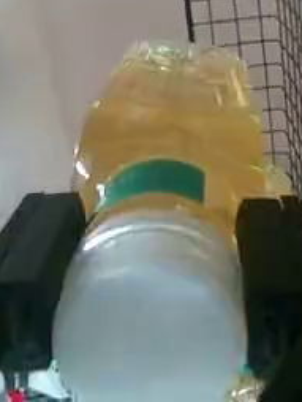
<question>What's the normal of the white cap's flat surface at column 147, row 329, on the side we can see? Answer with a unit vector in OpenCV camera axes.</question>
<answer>[-0.09, 0.42, -0.90]</answer>
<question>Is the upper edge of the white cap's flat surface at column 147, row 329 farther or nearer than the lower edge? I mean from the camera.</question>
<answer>nearer</answer>
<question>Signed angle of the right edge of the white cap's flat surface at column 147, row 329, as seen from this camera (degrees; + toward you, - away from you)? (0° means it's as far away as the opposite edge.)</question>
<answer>7</answer>
